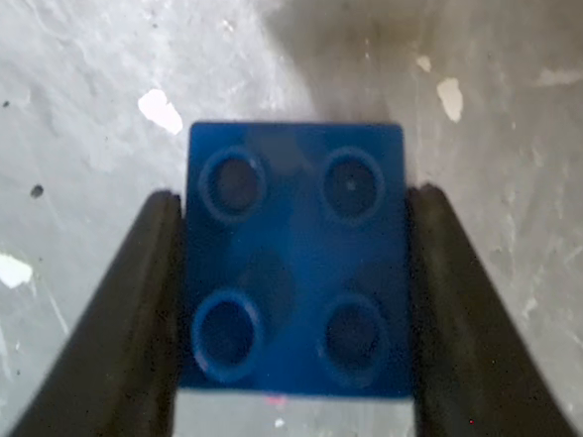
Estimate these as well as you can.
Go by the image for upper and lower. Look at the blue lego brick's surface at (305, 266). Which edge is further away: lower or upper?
lower
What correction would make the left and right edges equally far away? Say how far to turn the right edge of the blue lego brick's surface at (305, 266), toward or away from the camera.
turn it 1 deg toward the camera
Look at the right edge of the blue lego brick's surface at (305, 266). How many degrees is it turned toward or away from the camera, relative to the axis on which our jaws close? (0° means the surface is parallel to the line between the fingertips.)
0 deg
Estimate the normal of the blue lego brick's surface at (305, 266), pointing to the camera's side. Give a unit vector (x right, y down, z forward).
(0.00, 0.21, -0.98)
